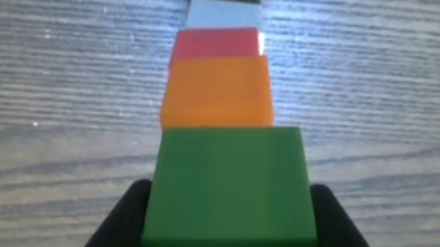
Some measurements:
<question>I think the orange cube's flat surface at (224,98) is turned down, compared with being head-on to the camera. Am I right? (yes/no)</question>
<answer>No.</answer>
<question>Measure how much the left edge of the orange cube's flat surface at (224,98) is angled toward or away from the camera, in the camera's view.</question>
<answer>Away by 7°.</answer>
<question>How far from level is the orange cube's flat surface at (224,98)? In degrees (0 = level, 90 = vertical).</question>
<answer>77°.</answer>
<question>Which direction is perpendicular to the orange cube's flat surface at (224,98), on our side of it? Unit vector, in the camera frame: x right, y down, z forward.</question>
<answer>(-0.09, -0.68, -0.73)</answer>
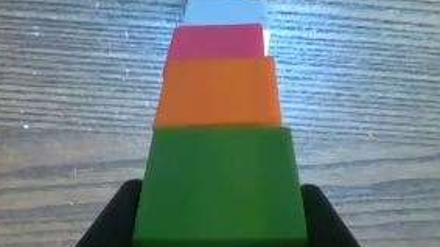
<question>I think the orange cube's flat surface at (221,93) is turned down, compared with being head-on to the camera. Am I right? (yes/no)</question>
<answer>No.</answer>
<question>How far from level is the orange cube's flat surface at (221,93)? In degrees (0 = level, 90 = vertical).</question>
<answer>88°.</answer>
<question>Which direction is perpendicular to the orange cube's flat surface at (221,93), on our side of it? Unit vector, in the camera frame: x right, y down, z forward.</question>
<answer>(-0.08, -0.79, -0.60)</answer>
